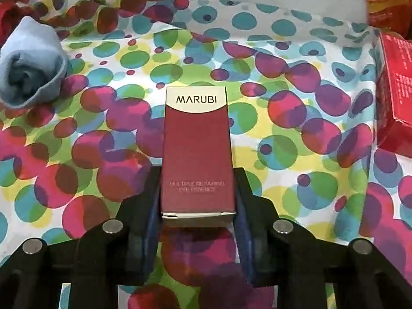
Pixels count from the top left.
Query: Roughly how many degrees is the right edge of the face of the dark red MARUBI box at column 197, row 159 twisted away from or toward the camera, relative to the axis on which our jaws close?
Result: 1° away from the camera
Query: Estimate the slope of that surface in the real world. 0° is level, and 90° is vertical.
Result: 6°
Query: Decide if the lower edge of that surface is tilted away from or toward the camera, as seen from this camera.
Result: toward the camera
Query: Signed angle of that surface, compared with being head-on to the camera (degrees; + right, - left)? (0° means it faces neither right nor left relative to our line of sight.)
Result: 2
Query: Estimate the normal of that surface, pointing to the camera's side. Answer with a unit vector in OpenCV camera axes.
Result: x=0.05, y=-0.44, z=-0.89
